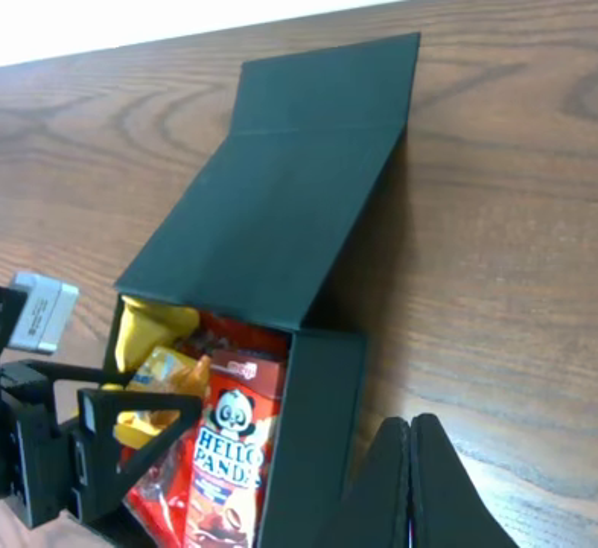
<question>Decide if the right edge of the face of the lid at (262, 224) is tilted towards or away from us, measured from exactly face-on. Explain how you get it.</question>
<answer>Normal (right, down, forward): x=-0.49, y=-0.56, z=-0.66
Result: towards us</answer>
